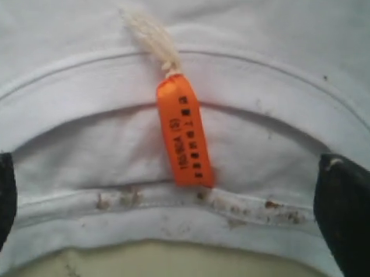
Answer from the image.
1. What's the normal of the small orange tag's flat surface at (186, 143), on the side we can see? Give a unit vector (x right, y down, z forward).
[0.17, 0.66, -0.73]
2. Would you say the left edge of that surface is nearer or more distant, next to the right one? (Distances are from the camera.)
Nearer.
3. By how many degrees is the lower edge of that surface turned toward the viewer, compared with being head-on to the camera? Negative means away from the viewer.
-43
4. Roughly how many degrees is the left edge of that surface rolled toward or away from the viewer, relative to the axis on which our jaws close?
Toward by 8 deg.
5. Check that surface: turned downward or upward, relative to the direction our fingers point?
Down.
